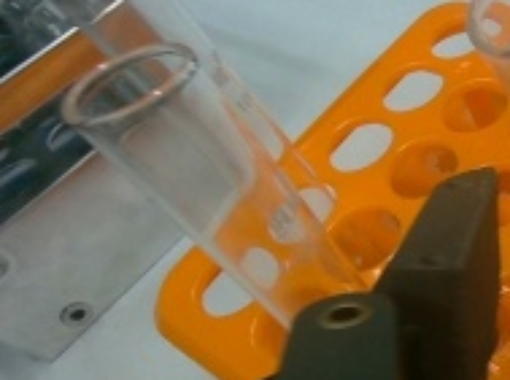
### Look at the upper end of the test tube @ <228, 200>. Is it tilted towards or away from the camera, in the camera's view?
Towards the camera

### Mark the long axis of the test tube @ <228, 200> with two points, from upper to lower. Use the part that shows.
<104, 64> and <333, 313>

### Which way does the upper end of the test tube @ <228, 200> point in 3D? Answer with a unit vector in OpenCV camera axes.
x=-0.49, y=-0.66, z=-0.56

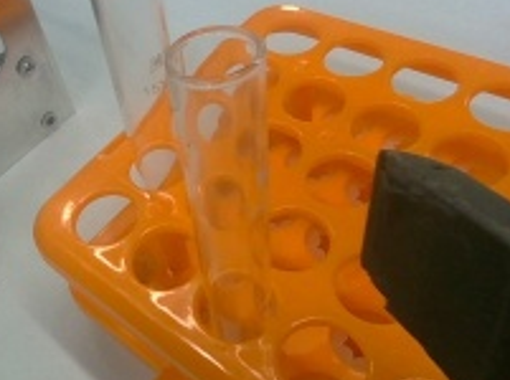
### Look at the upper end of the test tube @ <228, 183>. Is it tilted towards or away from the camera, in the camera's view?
Towards the camera

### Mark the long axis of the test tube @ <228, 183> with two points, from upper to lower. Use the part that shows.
<211, 26> and <243, 340>

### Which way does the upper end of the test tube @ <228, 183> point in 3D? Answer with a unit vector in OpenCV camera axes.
x=-0.04, y=-0.72, z=-0.69

